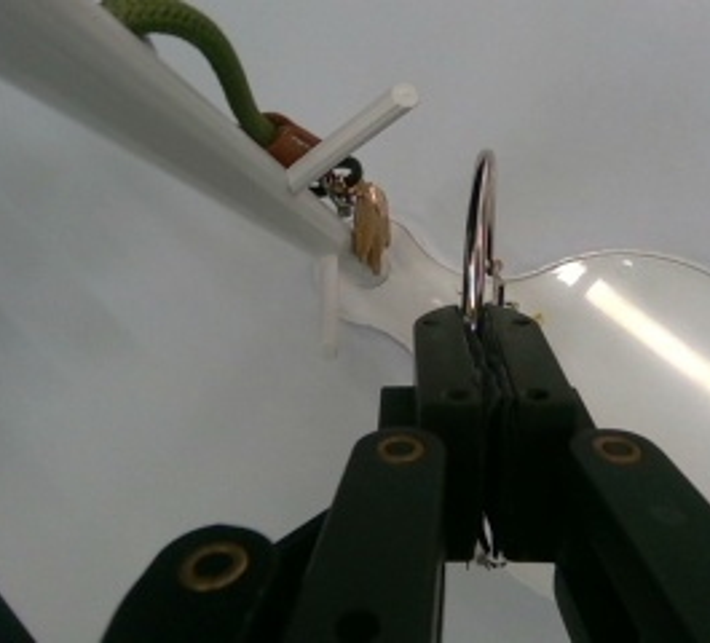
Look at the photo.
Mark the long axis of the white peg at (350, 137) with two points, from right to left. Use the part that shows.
(415, 89) and (287, 183)
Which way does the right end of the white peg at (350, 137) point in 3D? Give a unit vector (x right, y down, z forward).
(0.60, -0.22, -0.77)
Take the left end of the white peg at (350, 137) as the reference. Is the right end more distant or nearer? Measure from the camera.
nearer
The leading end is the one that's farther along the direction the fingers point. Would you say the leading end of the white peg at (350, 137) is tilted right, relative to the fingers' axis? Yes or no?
no
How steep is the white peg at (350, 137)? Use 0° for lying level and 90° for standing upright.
35 deg
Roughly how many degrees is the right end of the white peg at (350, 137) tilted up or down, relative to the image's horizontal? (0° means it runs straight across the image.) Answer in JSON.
{"direction": "up", "degrees": 36}
